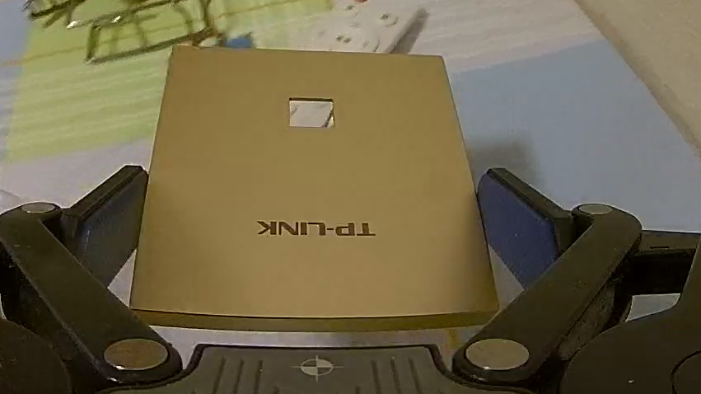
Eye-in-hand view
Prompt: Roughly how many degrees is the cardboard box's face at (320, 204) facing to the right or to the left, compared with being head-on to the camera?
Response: To the right by 5°

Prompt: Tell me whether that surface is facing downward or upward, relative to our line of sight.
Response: Upward

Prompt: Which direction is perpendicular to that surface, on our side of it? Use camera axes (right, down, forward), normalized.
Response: [0.11, -0.52, -0.84]

